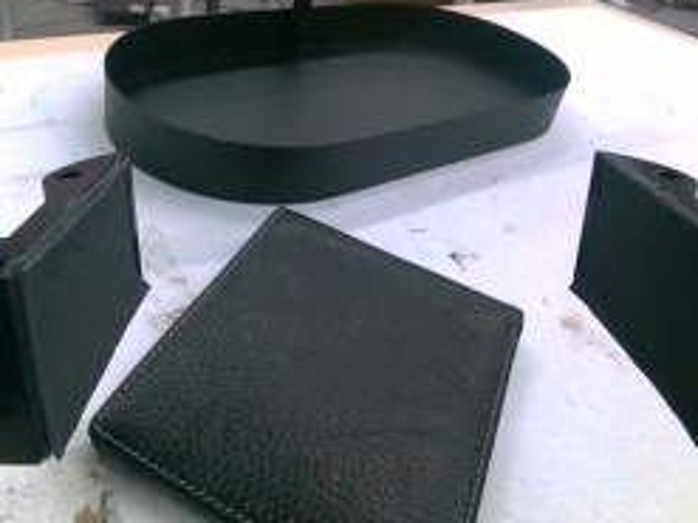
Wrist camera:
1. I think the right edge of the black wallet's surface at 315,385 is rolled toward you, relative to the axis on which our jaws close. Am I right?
No.
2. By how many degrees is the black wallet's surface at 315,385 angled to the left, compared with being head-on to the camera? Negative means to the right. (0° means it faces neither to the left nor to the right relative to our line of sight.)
-11
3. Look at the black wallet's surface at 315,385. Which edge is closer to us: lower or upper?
Lower.
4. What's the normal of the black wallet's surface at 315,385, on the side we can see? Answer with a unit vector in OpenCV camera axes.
x=0.19, y=-0.73, z=-0.65
